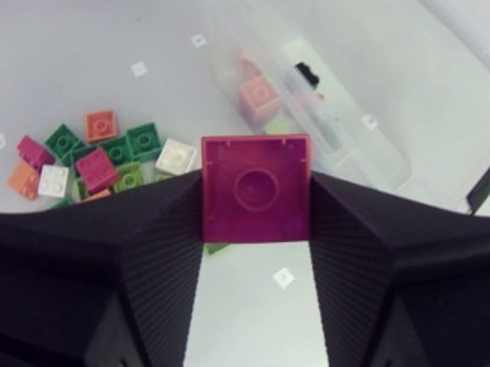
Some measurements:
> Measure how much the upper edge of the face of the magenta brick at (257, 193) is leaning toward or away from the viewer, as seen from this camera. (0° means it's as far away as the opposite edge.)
9° toward the viewer.
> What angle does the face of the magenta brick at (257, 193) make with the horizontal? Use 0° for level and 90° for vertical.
26°.
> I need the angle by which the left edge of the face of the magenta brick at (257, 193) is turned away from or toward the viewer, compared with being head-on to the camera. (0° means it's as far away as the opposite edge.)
1° away from the viewer.
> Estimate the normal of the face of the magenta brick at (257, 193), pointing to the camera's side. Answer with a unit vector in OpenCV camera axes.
x=-0.05, y=0.13, z=-0.99
